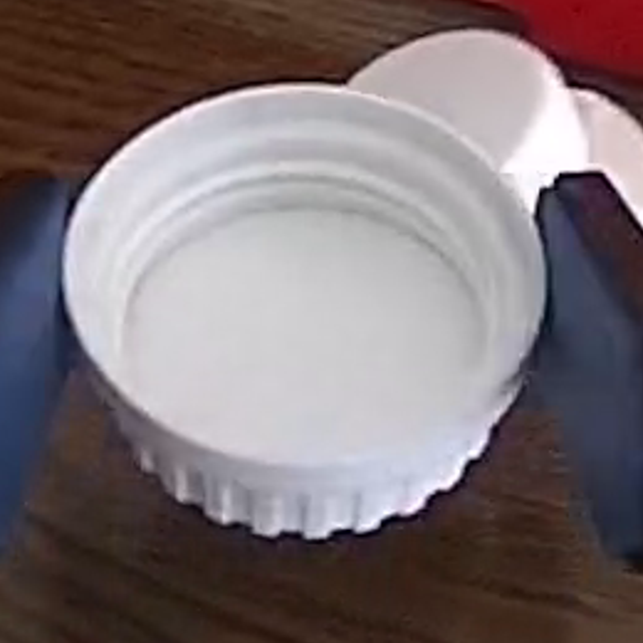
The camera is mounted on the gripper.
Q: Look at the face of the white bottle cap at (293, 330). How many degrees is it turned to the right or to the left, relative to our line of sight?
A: To the left by 1 degree
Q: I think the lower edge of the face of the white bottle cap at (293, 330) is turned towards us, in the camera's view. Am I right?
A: Yes
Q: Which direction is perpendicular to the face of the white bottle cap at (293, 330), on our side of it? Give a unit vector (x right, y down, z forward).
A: [0.00, -0.64, -0.76]
